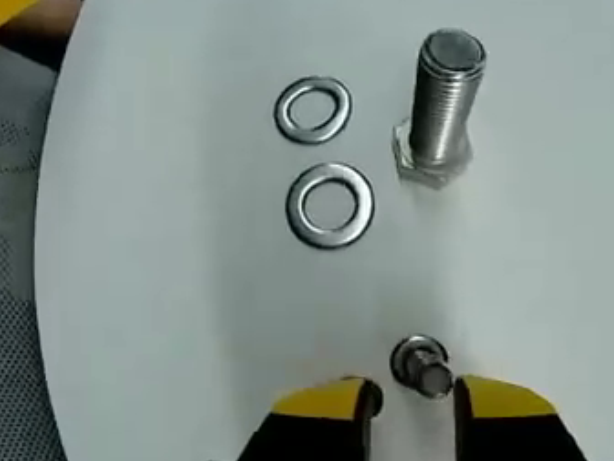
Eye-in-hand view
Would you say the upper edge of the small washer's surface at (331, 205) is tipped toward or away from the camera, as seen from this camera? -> Away from the camera
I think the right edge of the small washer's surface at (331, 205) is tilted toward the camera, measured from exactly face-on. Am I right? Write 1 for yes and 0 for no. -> 1
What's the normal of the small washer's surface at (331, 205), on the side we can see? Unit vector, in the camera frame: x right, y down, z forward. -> (-0.21, -0.26, -0.94)
